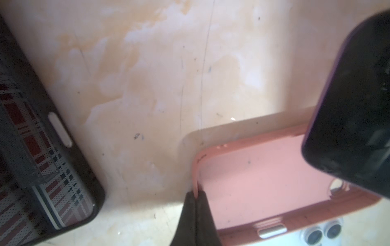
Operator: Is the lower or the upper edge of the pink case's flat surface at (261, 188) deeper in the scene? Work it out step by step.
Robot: Normal (right, down, forward): (0.12, 0.25, -0.96)
Result: Lower
